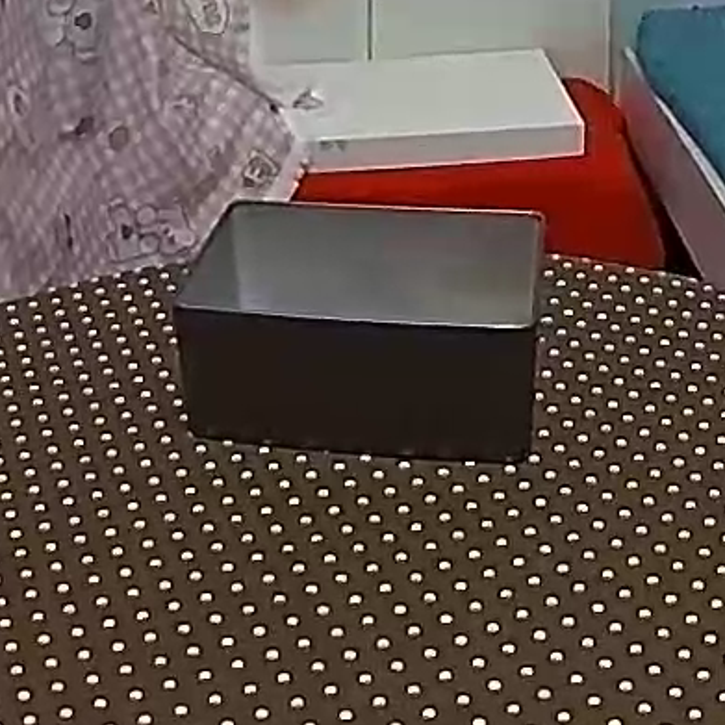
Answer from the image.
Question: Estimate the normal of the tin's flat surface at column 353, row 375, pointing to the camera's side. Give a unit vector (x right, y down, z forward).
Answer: (-0.17, 0.58, -0.80)

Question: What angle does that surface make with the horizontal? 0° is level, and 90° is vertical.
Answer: 89 degrees.

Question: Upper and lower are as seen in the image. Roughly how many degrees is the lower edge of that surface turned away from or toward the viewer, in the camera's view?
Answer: Away by 37 degrees.

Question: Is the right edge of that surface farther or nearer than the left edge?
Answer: Nearer.

